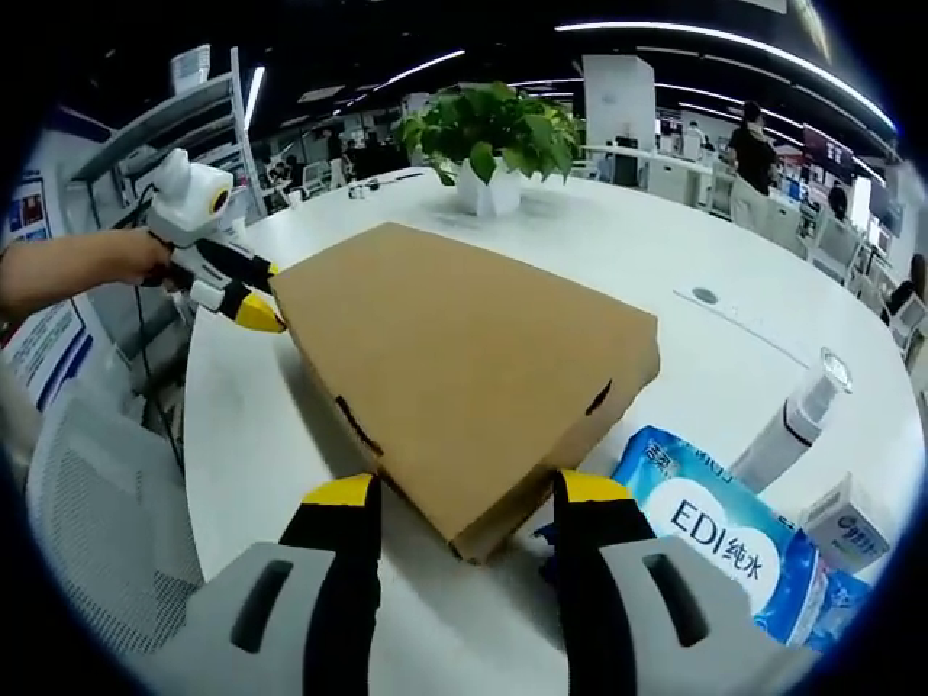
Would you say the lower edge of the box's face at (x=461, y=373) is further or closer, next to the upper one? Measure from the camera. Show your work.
Normal (right, down, forward): [-0.12, -0.73, -0.67]
Result: closer
